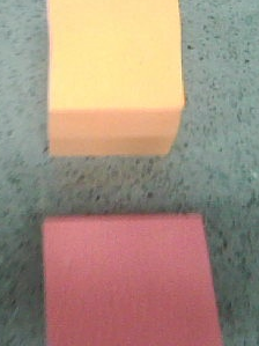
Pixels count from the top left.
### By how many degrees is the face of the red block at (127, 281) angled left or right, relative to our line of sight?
Right by 6°.

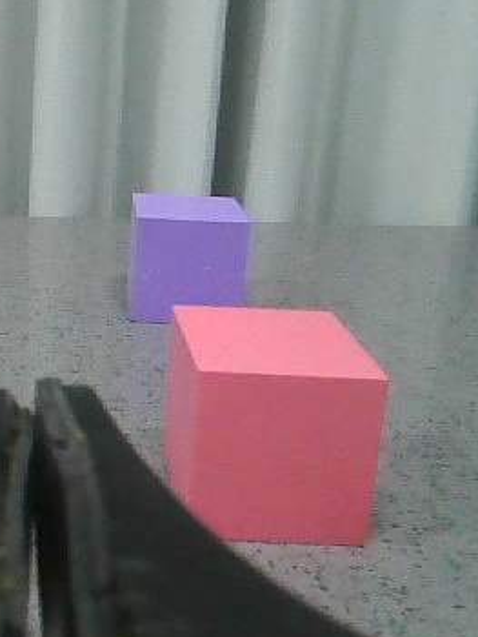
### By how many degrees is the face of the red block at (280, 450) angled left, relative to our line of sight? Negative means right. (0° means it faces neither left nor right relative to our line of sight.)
-14

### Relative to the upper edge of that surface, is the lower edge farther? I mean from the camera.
Yes.

